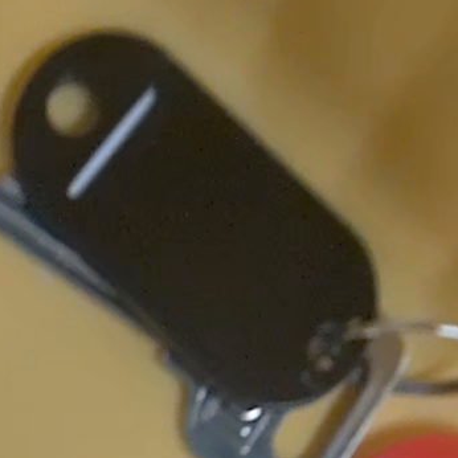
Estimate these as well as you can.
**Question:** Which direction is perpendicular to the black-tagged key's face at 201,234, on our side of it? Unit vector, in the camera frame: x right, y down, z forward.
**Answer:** x=0.20, y=-0.31, z=-0.93

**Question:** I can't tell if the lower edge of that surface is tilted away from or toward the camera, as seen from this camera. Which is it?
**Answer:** toward the camera

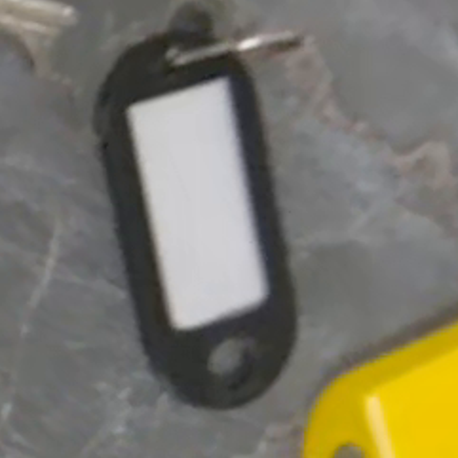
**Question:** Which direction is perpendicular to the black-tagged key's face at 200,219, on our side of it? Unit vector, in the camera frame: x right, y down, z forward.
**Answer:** x=0.45, y=0.08, z=-0.89

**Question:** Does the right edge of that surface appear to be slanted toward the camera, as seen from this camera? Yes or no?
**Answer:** no

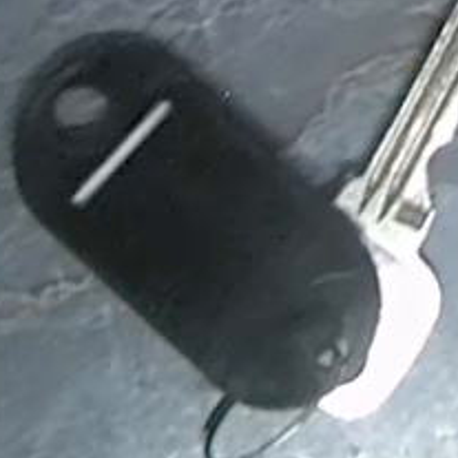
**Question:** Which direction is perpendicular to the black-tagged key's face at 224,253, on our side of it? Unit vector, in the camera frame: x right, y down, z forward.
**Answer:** x=-0.03, y=0.32, z=-0.95

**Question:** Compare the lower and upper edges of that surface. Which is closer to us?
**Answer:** the upper edge

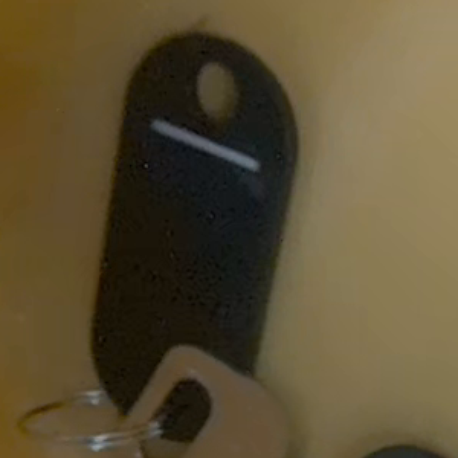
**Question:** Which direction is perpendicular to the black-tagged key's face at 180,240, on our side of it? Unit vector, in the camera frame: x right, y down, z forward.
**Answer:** x=-0.53, y=0.05, z=-0.85

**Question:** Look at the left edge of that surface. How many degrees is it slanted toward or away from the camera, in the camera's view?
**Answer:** away from the camera by 34°

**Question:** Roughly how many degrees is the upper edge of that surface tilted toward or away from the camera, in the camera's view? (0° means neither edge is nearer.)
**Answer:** toward the camera by 4°

